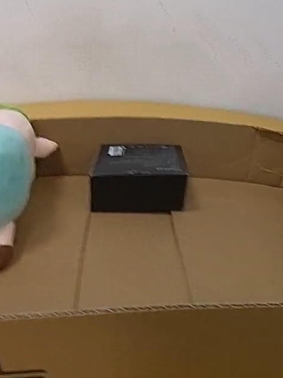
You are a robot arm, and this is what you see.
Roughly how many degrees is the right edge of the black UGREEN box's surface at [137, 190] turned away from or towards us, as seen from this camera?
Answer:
1 deg away
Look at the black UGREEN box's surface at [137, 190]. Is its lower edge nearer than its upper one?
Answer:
No
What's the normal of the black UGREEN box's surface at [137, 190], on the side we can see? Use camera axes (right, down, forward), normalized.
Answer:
[0.03, 0.38, -0.92]
